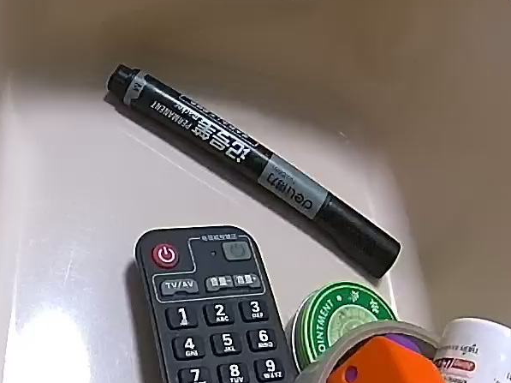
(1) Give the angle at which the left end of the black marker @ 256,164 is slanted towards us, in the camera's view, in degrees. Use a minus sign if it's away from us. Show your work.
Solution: Ends: left 110,75; right 393,264
Axis, right to left (right, down, forward): (-0.84, -0.54, -0.05)
Result: 2
